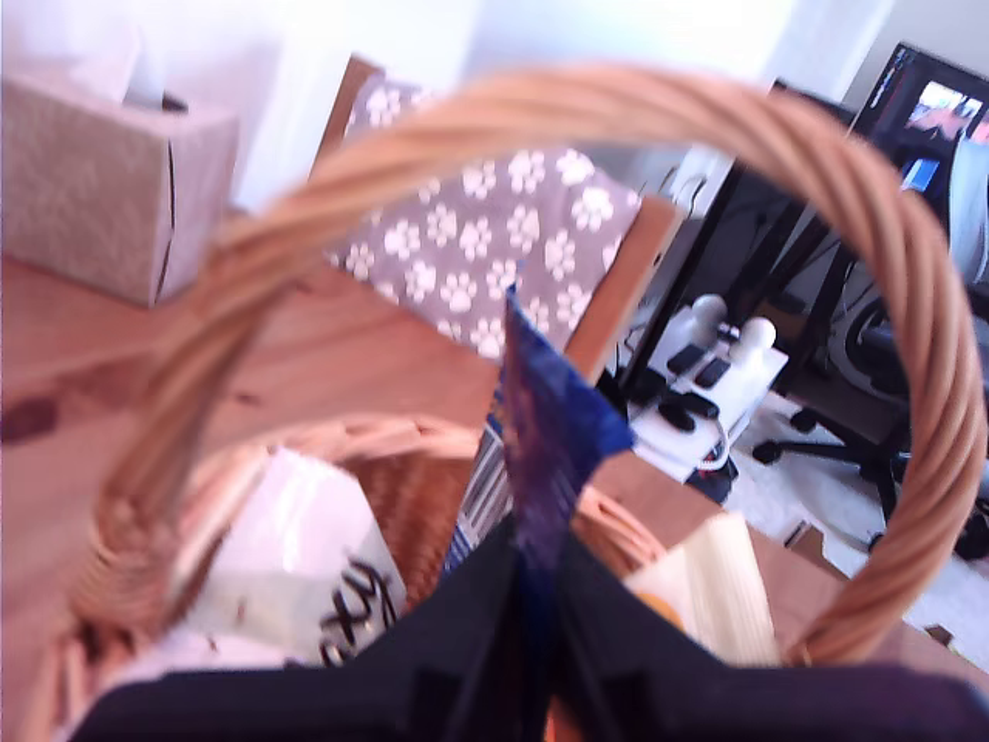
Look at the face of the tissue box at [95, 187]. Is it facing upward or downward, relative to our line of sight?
down
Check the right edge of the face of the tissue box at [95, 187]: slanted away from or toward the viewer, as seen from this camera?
toward
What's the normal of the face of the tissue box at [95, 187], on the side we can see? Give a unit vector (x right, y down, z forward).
(-0.15, 0.46, -0.88)
